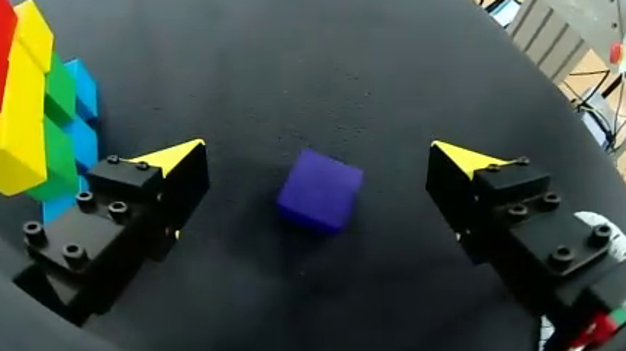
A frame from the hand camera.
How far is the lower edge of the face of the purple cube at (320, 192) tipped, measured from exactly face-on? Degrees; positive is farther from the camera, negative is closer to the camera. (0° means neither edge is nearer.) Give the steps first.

Normal (right, down, forward): (0.05, -0.31, -0.95)
Result: -15

